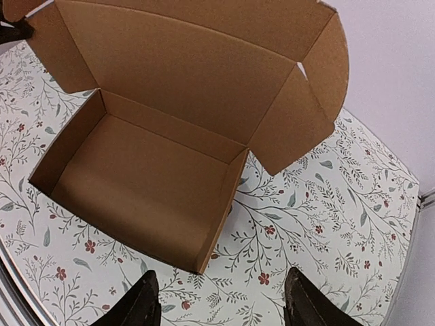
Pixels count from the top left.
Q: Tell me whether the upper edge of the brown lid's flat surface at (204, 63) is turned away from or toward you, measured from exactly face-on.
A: toward
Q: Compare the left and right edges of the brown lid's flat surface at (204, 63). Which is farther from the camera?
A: the left edge
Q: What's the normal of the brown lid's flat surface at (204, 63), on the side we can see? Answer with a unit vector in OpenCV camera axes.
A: x=-0.36, y=0.87, z=-0.34
